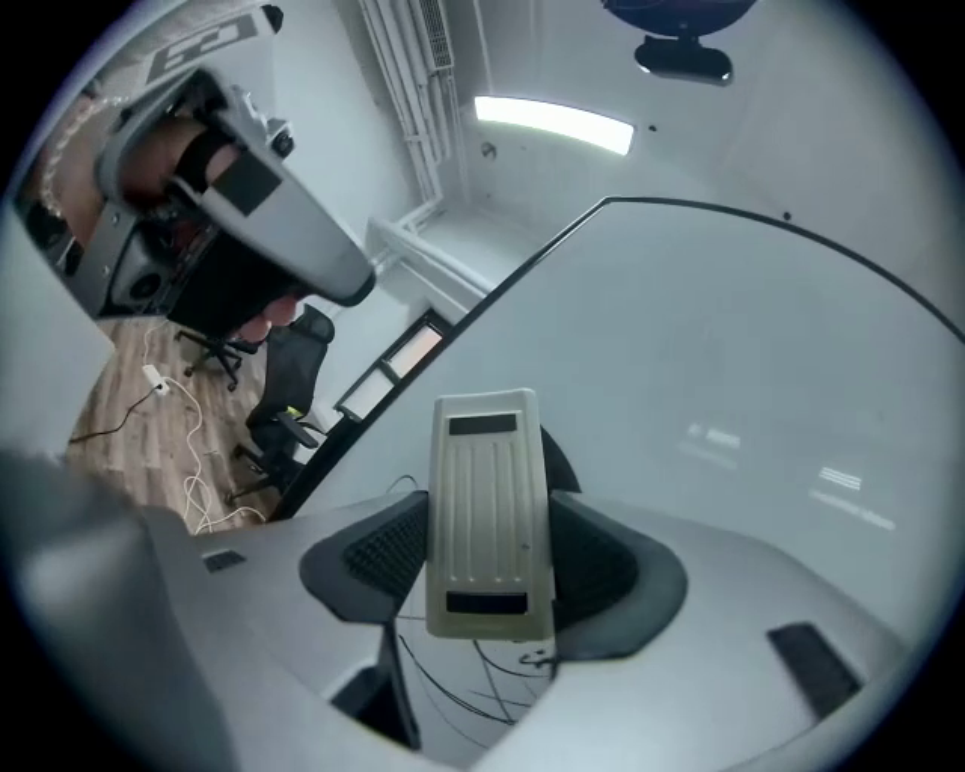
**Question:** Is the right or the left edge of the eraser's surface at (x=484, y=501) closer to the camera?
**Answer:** Right.

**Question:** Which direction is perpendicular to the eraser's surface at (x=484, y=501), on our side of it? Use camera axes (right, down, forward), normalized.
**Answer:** [-0.19, -0.41, -0.89]

